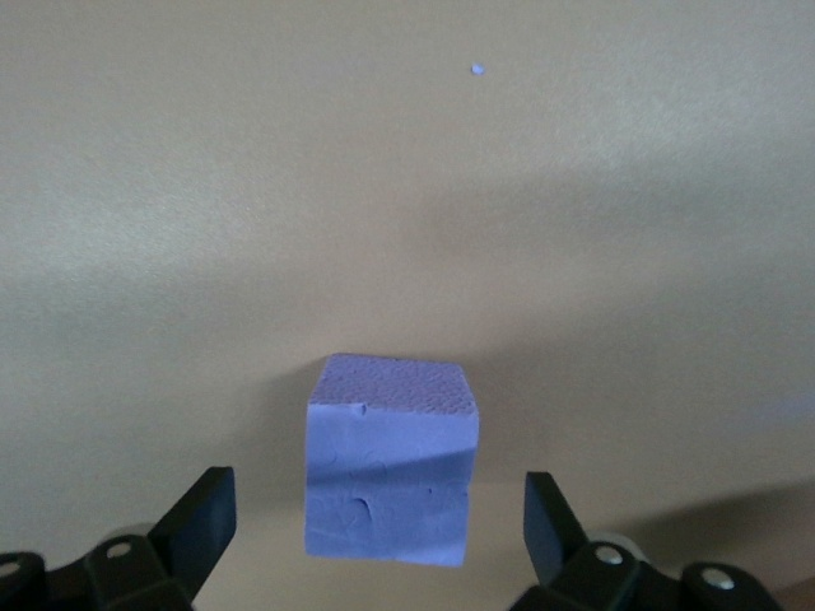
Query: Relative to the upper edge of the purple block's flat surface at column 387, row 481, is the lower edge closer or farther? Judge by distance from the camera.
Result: Farther.
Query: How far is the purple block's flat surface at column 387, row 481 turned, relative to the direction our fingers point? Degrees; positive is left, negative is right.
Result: -1
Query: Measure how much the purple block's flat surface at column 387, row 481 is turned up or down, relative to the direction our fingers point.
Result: Down by 6°.
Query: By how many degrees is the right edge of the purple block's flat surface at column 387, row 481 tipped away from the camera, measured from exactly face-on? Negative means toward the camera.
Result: -2
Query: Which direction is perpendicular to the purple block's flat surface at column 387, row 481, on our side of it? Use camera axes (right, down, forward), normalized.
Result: (0.00, 0.18, -0.98)
